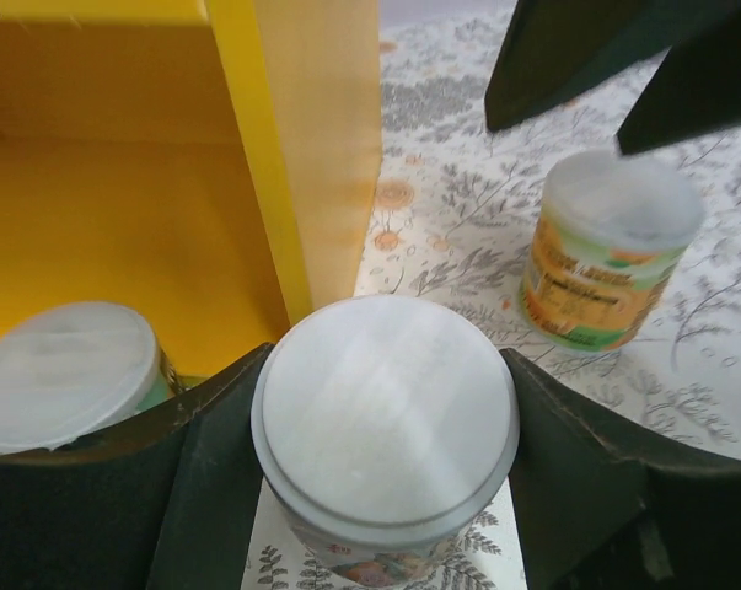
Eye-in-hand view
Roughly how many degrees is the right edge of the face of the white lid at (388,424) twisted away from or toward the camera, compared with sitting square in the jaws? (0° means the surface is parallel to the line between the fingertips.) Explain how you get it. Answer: Normal (right, down, forward): (-0.02, -0.64, -0.76)
Line between the fingertips: (1.00, 0.00, -0.05)
Result: Away by 1°
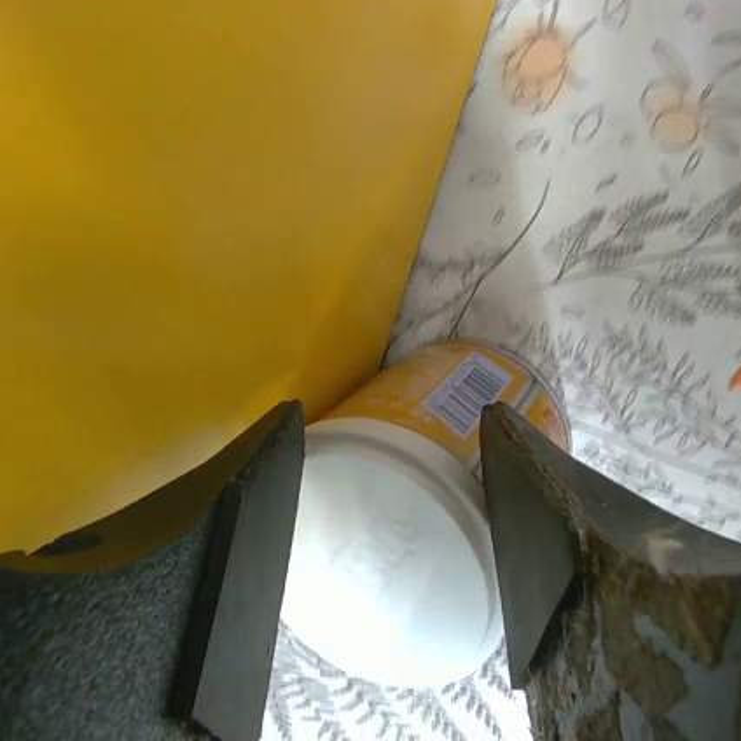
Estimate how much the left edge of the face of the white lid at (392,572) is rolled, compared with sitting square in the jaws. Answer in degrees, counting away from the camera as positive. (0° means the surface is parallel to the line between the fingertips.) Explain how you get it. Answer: Normal (right, down, forward): (-0.43, 0.34, -0.83)
Line between the fingertips: (1.00, 0.00, -0.05)
Result: 23
